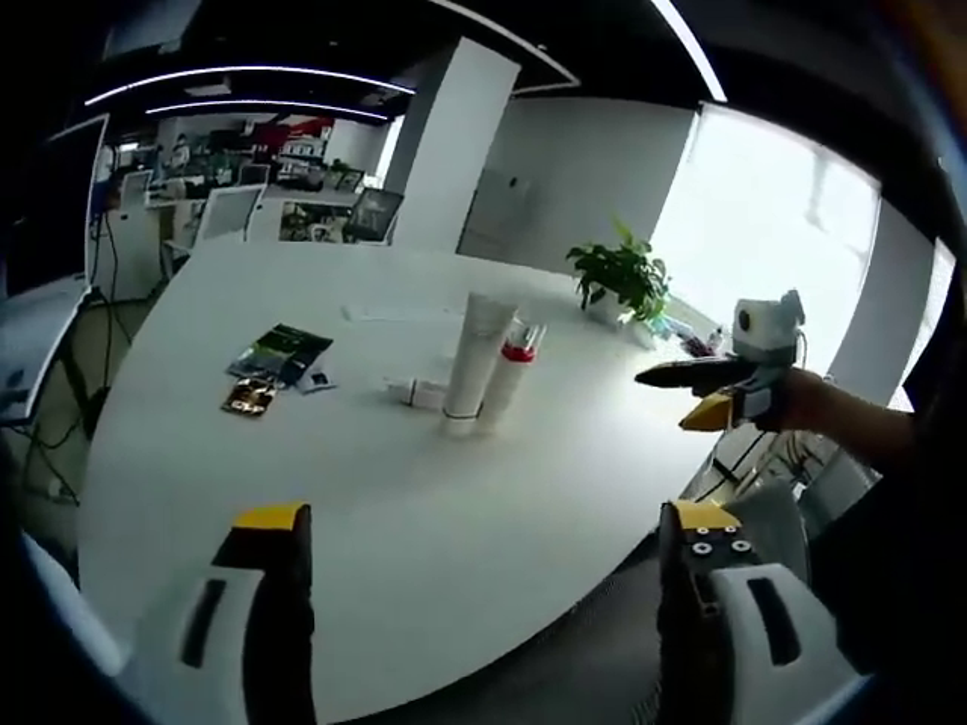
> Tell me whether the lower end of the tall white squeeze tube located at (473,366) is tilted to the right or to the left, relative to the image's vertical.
Left.
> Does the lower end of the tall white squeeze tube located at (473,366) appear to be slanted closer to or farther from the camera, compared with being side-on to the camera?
Farther.
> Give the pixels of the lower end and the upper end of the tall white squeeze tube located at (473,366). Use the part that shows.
(452,434) and (494,298)
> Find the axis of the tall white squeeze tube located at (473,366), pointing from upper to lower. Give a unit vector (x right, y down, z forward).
(-0.27, 0.84, 0.46)
